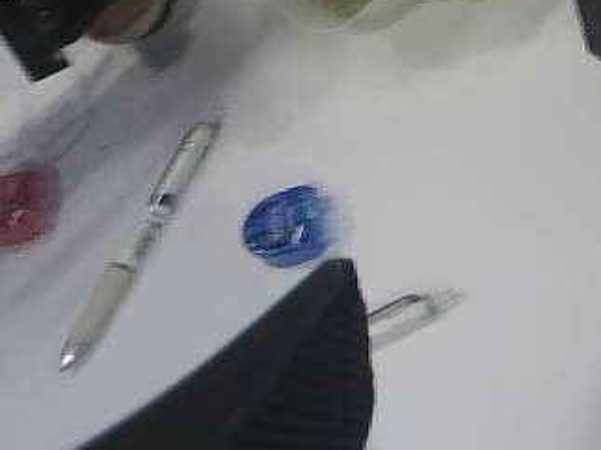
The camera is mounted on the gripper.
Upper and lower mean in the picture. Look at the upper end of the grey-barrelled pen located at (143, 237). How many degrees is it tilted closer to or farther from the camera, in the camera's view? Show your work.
Ends: upper (215, 114); lower (63, 372)
Axis, lower to upper (right, down, forward): x=0.43, y=-0.89, z=0.16
Result: 5 degrees farther from the camera
